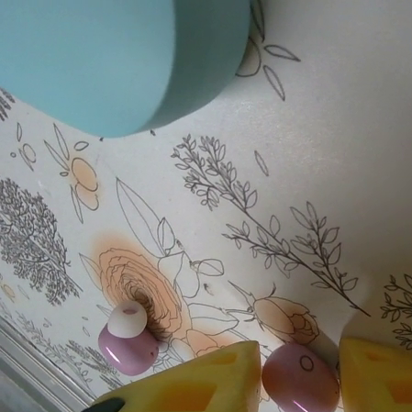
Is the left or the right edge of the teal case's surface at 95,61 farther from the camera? left
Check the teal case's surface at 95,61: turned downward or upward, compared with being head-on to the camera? down
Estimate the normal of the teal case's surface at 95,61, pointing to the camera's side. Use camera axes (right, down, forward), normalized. (-0.57, 0.47, -0.68)
